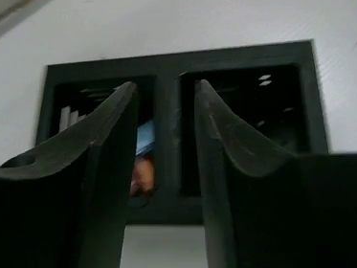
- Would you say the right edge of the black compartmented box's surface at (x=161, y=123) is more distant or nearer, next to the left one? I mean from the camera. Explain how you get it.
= Normal (right, down, forward): (-0.24, -0.19, -0.95)
Result: nearer
